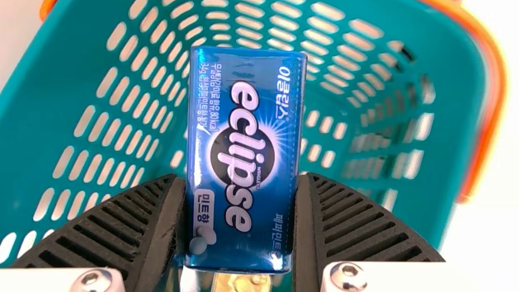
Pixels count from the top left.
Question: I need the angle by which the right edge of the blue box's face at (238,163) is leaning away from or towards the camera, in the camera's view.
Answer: 3 deg towards

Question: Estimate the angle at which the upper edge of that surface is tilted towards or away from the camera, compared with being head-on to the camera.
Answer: 7 deg towards

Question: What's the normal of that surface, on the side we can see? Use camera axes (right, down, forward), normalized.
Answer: (0.01, 0.07, -1.00)

